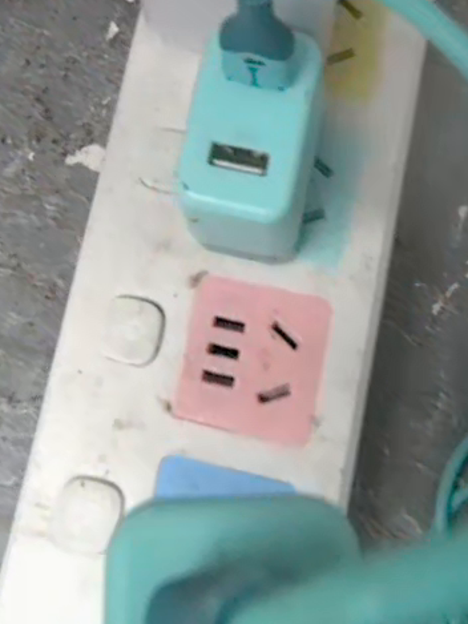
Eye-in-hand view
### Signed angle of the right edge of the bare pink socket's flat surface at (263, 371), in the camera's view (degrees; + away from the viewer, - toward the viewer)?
-3

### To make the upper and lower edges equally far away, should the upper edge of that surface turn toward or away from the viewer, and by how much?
turn it toward the viewer by 4 degrees

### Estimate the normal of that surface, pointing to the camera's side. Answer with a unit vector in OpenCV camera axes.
x=-0.09, y=-0.13, z=-0.99

